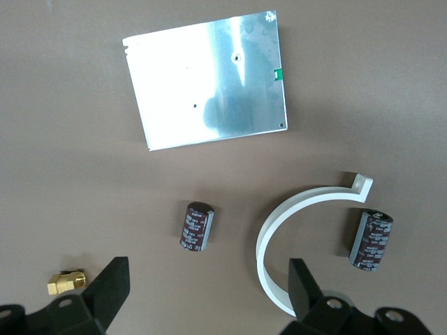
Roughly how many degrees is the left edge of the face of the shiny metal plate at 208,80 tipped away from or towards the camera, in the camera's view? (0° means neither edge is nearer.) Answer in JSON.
{"direction": "away", "degrees": 6}

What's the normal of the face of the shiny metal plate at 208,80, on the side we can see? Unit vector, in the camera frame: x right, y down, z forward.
(-0.05, 0.28, -0.96)

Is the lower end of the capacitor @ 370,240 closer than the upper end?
nope

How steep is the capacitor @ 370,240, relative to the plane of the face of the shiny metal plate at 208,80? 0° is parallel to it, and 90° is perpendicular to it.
0°

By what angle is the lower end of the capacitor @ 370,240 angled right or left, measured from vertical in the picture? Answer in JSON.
{"direction": "left", "degrees": 19}

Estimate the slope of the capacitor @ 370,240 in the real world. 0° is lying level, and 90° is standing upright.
0°

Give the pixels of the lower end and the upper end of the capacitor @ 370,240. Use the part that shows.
360,269 and 380,211

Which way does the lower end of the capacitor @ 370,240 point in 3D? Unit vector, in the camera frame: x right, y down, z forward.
(-0.14, 0.95, 0.28)

